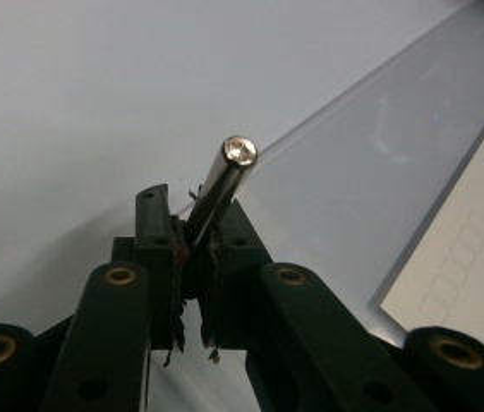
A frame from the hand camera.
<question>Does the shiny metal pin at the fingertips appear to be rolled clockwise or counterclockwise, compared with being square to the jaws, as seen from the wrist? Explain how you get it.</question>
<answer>Ends: lower (184,249); upper (249,139)
Axis, upper to lower (right, down, forward): x=-0.42, y=0.62, z=0.66
Fingers: x=-0.23, y=-0.30, z=0.92
Result: clockwise</answer>
